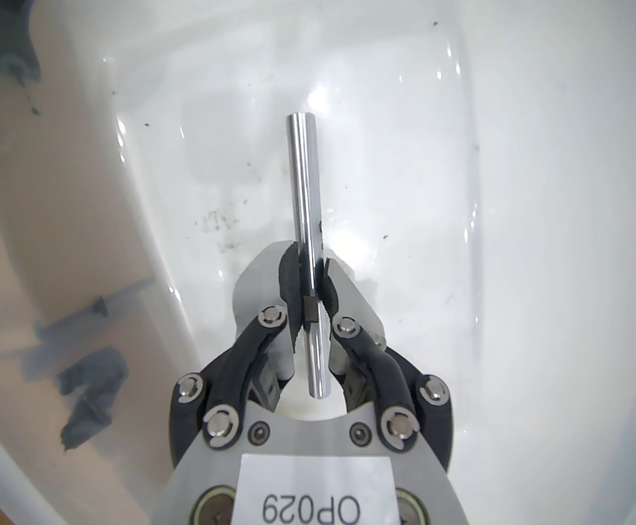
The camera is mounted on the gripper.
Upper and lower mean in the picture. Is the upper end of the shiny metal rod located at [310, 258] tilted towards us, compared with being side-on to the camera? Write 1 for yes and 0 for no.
1
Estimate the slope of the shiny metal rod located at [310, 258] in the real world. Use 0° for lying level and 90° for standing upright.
2 degrees
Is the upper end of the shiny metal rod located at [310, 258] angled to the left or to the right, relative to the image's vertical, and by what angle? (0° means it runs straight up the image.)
left by 4 degrees
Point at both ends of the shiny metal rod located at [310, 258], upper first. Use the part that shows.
[301, 111] and [319, 399]
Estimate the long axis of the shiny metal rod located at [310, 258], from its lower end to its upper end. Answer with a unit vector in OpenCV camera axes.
(-0.06, -0.98, -0.21)
